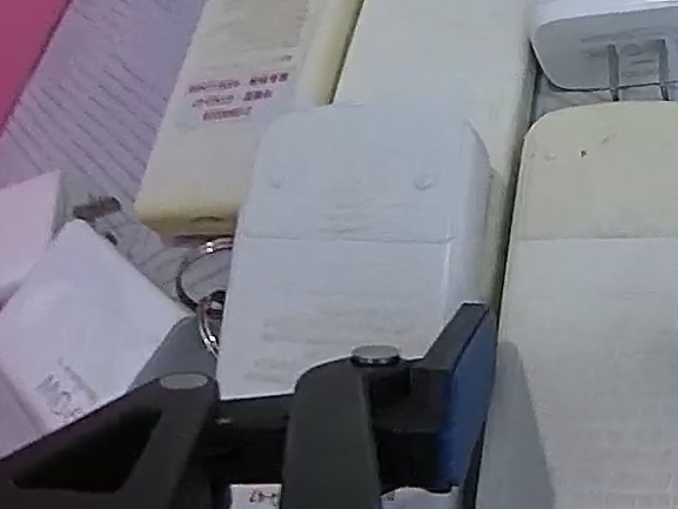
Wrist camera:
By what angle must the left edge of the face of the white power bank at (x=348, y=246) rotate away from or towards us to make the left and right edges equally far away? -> turn it towards us by 23 degrees
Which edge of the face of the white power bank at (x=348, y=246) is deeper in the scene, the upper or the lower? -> upper
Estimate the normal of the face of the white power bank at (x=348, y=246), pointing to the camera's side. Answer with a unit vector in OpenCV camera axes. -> (-0.38, -0.30, -0.88)
